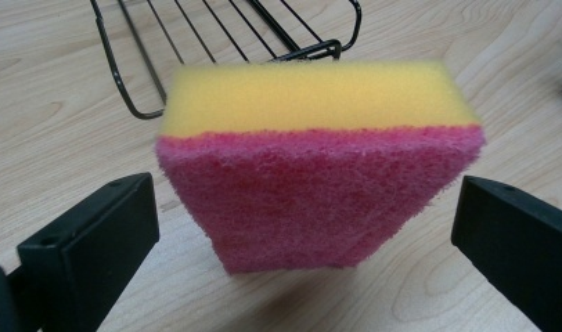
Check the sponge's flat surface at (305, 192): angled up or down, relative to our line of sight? Down
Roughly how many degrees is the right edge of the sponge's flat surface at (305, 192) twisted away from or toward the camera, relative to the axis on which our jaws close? Away by 3 degrees
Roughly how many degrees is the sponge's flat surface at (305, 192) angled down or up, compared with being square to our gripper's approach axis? Down by 42 degrees
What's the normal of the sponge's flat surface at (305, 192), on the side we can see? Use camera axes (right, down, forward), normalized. [0.07, 0.86, -0.51]
